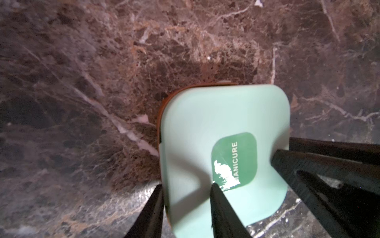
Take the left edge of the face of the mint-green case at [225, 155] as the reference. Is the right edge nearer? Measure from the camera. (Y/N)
N
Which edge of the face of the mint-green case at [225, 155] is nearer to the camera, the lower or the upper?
Upper
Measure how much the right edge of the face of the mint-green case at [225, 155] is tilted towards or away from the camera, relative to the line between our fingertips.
18° away
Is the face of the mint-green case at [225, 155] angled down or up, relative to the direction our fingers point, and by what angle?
21° up
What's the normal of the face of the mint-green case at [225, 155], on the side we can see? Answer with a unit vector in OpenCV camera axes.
x=0.33, y=0.12, z=-0.93
